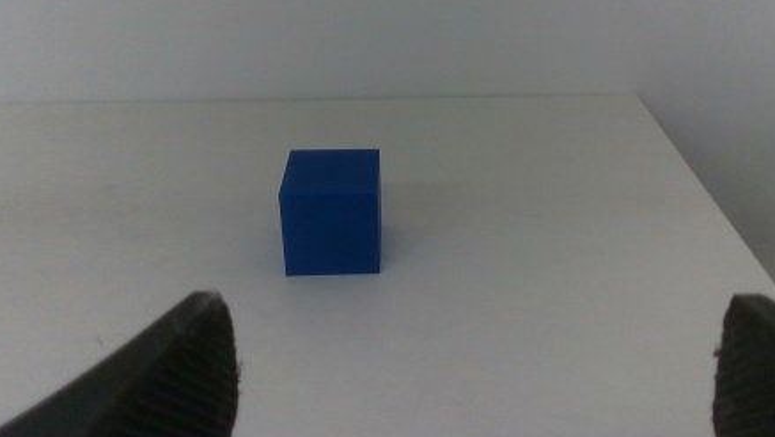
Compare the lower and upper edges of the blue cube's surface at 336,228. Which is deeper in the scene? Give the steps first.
Normal (right, down, forward): (0.04, 0.53, -0.85)
Result: The lower edge.
